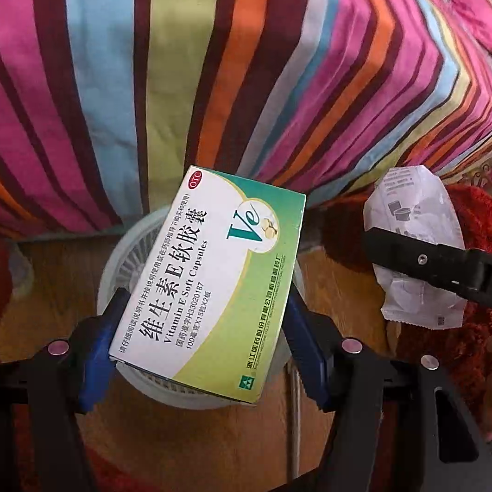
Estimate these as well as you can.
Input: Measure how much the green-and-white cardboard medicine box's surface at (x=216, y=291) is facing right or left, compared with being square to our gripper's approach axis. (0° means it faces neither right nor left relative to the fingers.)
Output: 2 deg right
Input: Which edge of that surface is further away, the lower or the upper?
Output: upper
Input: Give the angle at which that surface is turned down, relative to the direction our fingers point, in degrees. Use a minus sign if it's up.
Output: -43
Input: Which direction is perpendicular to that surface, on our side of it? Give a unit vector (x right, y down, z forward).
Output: (0.17, -0.39, -0.91)
